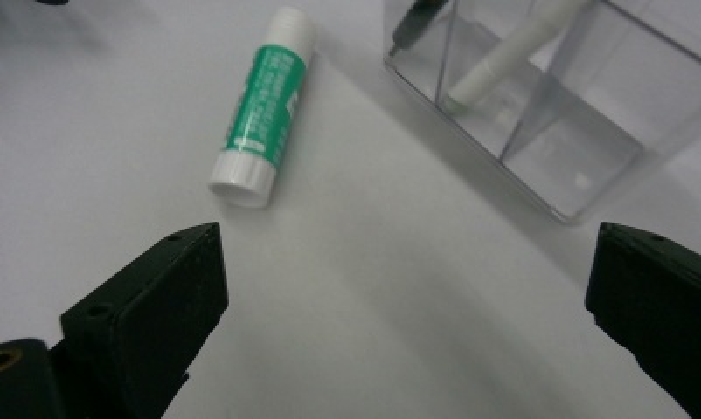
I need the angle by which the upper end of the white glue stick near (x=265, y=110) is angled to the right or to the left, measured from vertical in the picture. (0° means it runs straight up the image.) 19° to the right
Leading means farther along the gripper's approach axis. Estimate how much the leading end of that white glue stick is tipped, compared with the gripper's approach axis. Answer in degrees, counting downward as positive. -53
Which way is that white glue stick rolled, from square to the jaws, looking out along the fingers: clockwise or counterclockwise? clockwise
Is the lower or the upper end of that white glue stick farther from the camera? the upper end
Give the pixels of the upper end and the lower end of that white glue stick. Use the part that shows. (x=299, y=11) and (x=233, y=203)
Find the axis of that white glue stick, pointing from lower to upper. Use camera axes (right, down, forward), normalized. (0.21, -0.92, 0.33)
